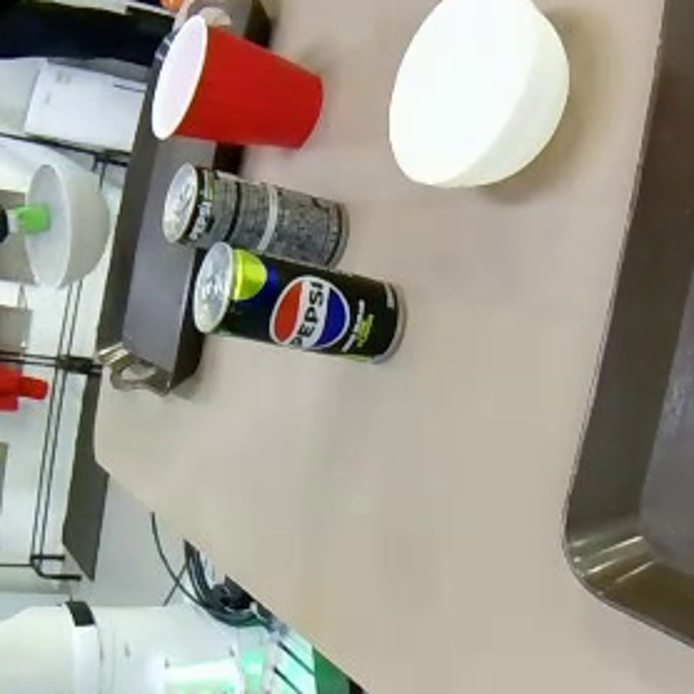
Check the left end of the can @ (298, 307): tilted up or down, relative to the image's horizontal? up
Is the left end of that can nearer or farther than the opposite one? nearer
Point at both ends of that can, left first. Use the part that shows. (194, 284) and (402, 331)
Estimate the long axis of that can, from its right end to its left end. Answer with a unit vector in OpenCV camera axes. (-0.86, -0.19, -0.47)
